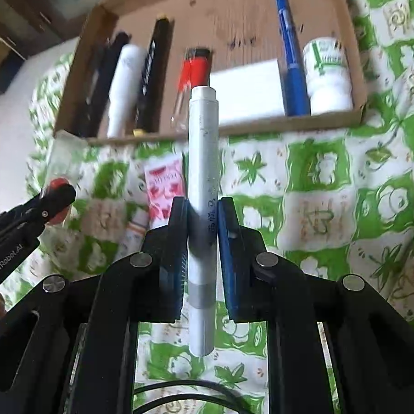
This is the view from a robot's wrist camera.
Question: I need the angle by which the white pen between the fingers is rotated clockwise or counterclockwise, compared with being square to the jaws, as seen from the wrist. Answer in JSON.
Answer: {"direction": "none", "degrees": 0}

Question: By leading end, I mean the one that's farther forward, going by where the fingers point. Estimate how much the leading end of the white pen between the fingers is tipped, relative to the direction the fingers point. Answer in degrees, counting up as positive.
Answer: 68

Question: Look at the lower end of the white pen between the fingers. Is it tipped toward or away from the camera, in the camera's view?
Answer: Away

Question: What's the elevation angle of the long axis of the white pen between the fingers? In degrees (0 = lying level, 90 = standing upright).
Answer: 21 deg

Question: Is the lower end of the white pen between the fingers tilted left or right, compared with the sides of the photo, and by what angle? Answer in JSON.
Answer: {"direction": "none", "degrees": 0}

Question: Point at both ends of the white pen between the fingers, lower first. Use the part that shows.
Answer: (202, 356) and (204, 86)

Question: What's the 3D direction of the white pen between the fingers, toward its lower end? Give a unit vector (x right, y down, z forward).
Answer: x=0.00, y=0.99, z=0.12

